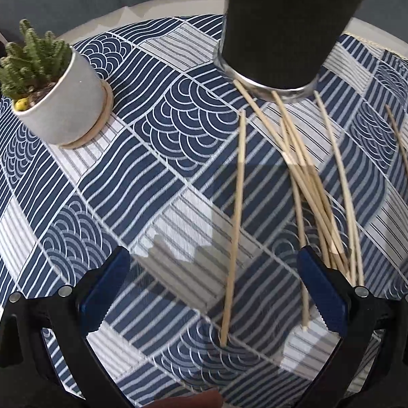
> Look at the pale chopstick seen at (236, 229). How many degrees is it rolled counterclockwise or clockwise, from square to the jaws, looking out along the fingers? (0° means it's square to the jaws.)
clockwise by 6 degrees
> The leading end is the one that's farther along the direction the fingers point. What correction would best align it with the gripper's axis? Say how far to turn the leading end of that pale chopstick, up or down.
turn it down by 64 degrees
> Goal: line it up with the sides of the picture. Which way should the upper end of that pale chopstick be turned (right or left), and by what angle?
turn it left by 5 degrees
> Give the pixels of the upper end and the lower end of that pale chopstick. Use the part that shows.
(243, 111) and (222, 346)
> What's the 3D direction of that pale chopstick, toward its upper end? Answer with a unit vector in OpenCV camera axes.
(0.10, -0.99, 0.11)
